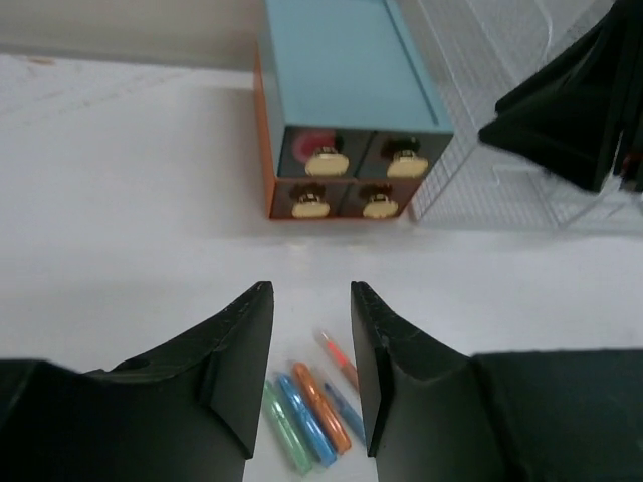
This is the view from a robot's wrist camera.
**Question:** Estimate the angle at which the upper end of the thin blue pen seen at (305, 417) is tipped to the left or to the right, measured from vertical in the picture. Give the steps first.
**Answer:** Ends: upper (280, 373); lower (331, 464)
Result: 29° left

